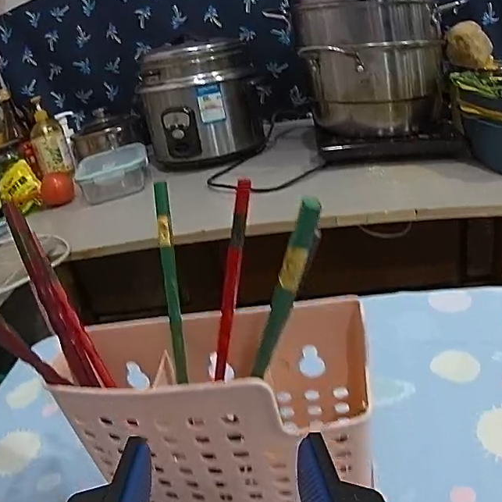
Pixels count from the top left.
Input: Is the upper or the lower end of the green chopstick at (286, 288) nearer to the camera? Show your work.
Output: Ends: lower (256, 378); upper (315, 197)
Axis, upper to lower (right, down, forward): (-0.21, 0.82, 0.53)
Result: Upper.
